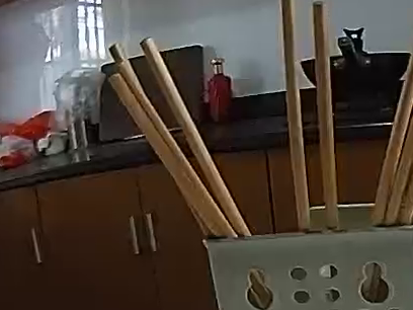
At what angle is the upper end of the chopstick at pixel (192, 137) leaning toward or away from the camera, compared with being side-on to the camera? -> 13 deg toward the camera
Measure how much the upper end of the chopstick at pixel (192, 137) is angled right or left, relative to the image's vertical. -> 26 deg left
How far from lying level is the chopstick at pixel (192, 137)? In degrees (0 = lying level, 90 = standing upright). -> 67 deg
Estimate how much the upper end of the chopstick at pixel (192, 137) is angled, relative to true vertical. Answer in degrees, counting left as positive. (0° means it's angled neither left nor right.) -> 20
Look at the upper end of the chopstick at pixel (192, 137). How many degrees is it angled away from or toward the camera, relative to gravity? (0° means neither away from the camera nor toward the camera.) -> 11 deg toward the camera
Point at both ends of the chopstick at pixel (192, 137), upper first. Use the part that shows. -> (144, 37) and (244, 237)
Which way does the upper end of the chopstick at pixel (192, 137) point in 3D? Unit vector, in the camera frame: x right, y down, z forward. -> [-0.45, -0.86, -0.25]
